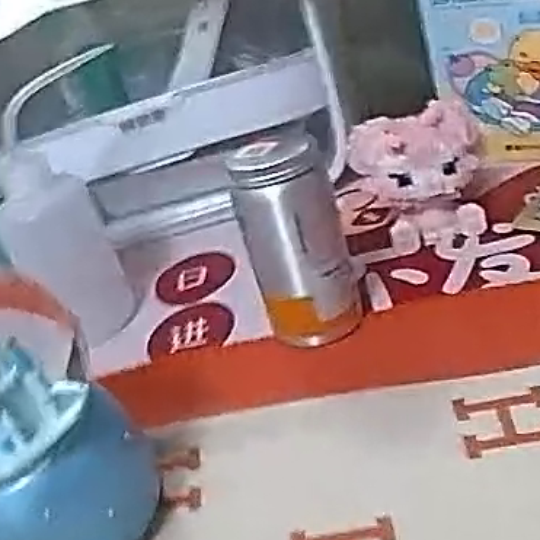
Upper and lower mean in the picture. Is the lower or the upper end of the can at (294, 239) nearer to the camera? Upper.
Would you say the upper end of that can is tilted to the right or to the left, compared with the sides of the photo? Left.
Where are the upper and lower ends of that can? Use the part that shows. (264, 135) and (324, 344)
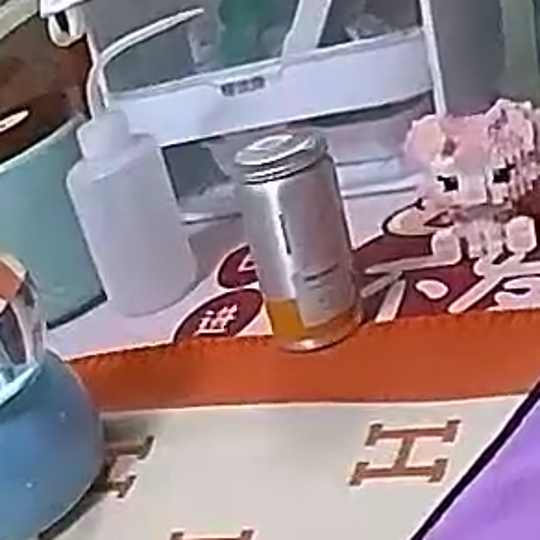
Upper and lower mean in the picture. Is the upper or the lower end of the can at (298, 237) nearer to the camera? Upper.
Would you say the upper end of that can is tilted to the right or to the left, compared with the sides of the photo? Left.
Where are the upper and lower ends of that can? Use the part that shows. (275, 128) and (324, 345)
